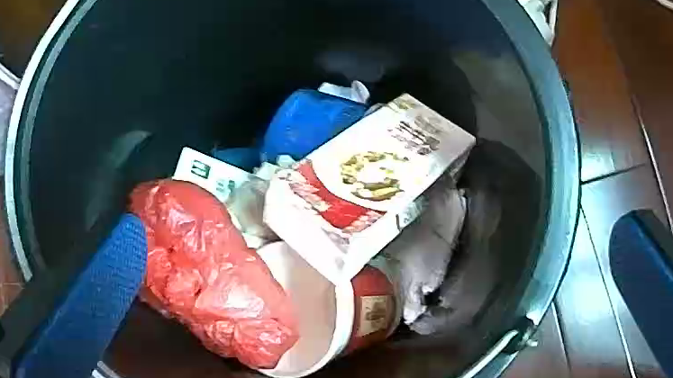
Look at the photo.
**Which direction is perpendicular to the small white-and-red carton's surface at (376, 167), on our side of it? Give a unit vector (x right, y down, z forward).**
[0.17, -0.66, -0.73]

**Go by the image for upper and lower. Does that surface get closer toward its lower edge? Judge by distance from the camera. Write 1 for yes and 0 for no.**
1

